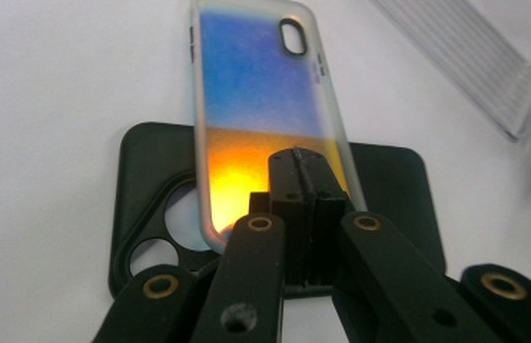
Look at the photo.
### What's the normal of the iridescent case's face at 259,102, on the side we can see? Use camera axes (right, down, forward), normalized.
(0.32, -0.37, -0.87)

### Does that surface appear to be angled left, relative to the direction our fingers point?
No.

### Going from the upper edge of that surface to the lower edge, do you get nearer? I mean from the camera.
Yes.

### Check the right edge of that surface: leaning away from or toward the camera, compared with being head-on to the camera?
Away.

